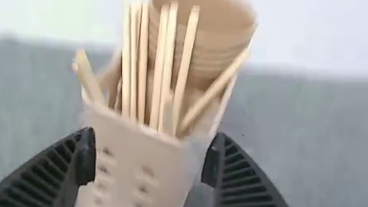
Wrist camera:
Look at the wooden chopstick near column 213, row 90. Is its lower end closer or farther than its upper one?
farther
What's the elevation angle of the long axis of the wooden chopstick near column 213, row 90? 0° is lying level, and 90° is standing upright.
63°
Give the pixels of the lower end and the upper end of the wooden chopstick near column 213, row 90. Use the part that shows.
column 178, row 131 and column 250, row 48
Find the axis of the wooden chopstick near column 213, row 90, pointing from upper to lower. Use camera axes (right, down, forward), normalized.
[-0.60, 0.73, 0.33]
